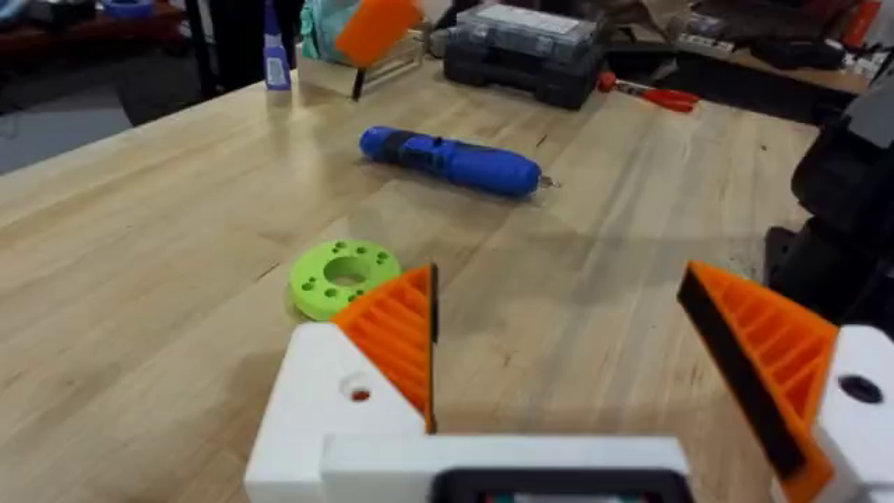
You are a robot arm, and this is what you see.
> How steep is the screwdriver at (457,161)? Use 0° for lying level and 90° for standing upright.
1 degree
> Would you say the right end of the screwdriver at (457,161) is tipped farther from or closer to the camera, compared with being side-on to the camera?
closer
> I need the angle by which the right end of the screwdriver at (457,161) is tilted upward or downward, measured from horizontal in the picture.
down by 14 degrees
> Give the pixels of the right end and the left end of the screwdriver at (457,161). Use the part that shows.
(554,186) and (360,137)
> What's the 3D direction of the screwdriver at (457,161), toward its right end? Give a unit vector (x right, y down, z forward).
x=0.92, y=0.28, z=-0.26
